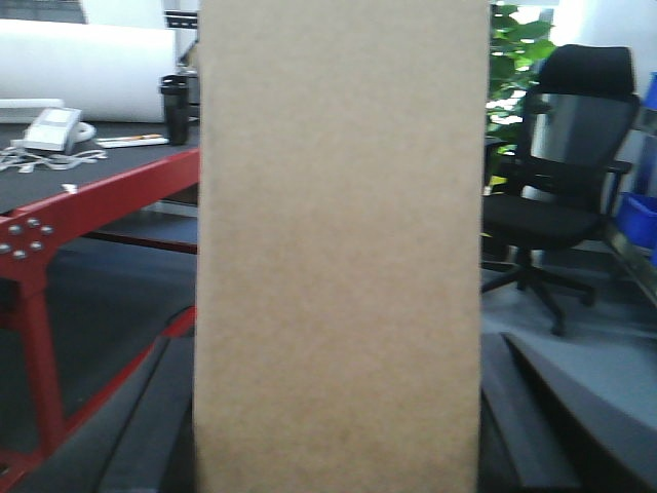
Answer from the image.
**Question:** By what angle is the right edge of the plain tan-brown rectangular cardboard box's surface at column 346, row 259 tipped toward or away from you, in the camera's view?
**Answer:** away from me by 3 degrees

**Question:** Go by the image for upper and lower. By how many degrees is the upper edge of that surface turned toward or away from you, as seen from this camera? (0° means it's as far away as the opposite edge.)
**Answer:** toward me by 8 degrees

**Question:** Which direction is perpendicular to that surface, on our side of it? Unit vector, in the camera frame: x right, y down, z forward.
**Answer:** x=0.01, y=0.11, z=-0.99

